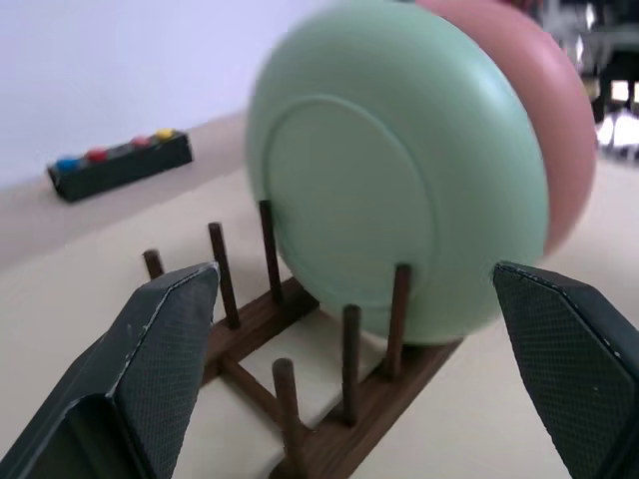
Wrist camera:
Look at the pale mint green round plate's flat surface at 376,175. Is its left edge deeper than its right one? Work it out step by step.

Normal (right, down, forward): x=-0.69, y=0.41, z=-0.59
Result: yep

